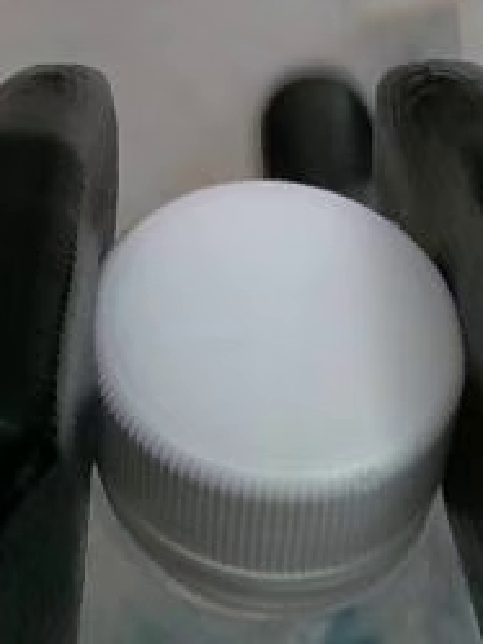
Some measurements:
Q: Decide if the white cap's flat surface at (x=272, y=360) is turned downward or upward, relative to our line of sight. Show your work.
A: Normal (right, down, forward): x=-0.01, y=-0.60, z=-0.80
Result: up
